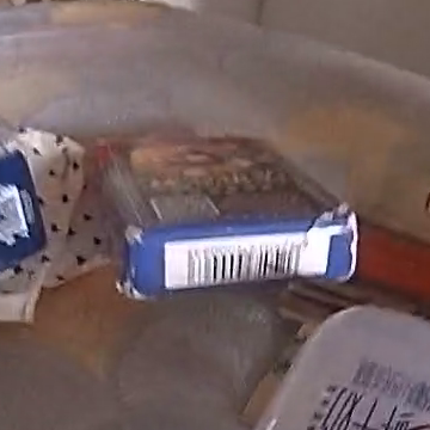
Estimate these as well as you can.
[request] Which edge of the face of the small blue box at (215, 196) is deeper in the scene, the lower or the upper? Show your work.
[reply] Normal (right, down, forward): [0.07, -0.88, -0.46]
Result: upper
